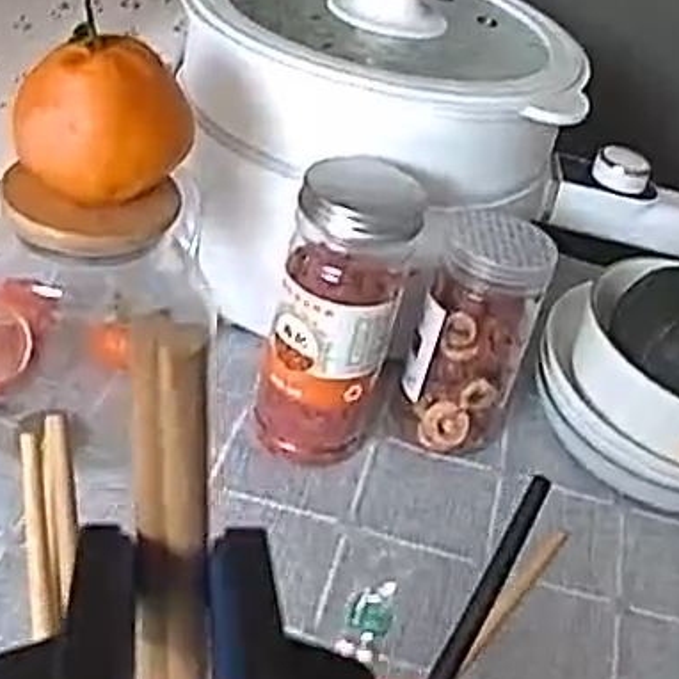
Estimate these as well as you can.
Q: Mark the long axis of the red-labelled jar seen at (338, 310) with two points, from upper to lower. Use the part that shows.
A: (372, 157) and (302, 463)
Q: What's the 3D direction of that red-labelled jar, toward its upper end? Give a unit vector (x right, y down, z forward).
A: [0.20, -0.85, -0.49]
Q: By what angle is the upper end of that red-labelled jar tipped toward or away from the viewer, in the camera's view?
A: toward the viewer by 28 degrees
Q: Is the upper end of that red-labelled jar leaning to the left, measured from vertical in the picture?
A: no
